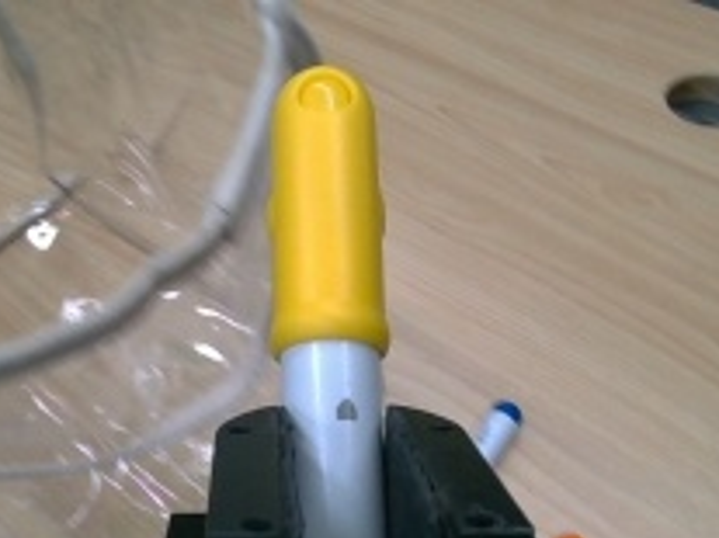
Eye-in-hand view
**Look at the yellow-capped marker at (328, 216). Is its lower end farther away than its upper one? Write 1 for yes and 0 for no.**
0

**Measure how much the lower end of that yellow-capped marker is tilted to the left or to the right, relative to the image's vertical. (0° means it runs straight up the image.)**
Right by 2 degrees.

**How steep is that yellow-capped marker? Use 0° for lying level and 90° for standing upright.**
17 degrees.

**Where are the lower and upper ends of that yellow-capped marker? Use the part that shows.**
(332, 353) and (324, 67)

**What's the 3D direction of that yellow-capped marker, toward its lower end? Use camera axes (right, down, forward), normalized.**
(0.04, 0.90, -0.43)

